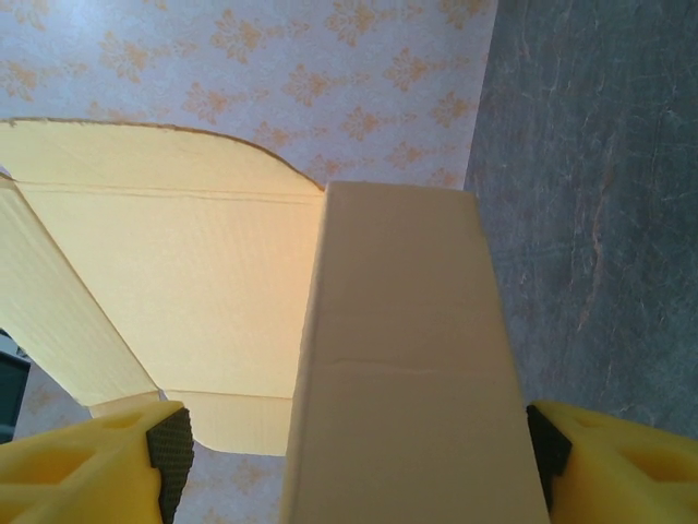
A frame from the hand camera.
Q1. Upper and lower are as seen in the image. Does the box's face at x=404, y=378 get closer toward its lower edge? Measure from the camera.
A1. yes

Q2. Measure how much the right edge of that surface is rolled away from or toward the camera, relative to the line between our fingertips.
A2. away by 3°

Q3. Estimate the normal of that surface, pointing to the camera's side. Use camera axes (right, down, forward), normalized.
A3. [0.04, -0.66, -0.75]

